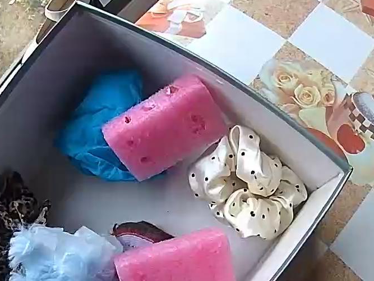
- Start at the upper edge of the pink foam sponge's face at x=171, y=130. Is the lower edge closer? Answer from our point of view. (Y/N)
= N
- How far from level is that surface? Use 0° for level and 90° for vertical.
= 52°
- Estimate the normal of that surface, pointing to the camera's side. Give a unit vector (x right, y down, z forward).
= (0.29, 0.47, -0.83)
